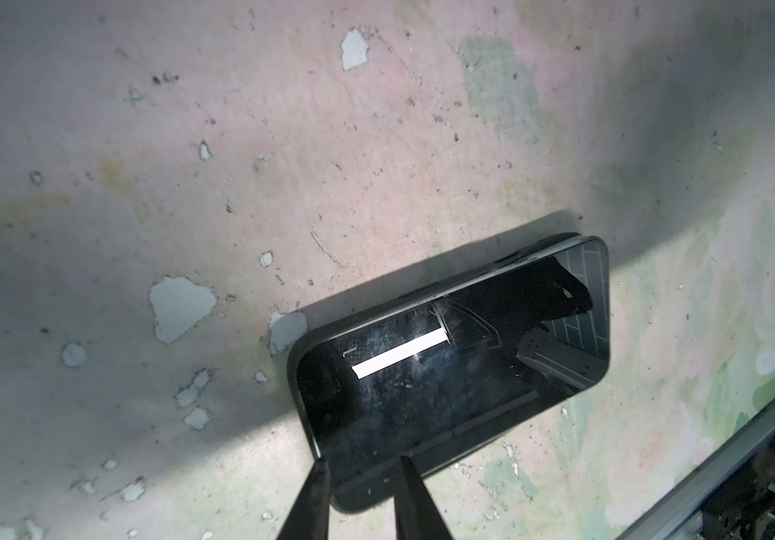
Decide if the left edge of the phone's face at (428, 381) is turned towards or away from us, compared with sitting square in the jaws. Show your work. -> Normal (right, down, forward): x=0.35, y=0.05, z=-0.94
Line between the fingertips: x=0.99, y=0.00, z=0.10
Result: towards us
